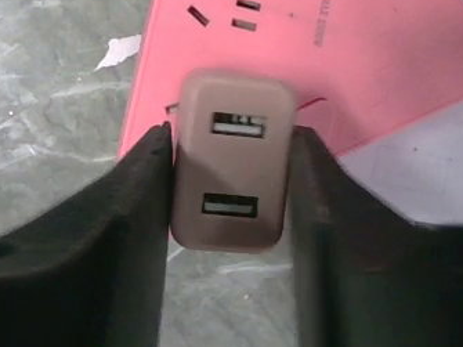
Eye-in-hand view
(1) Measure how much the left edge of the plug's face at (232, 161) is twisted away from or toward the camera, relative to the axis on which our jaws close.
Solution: Toward by 5°
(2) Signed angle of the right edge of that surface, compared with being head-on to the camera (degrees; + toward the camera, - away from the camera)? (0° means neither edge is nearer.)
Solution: -2
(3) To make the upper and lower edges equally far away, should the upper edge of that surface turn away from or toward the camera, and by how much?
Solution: Turn it away from the camera by 4°
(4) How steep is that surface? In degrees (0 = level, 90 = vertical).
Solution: 5°
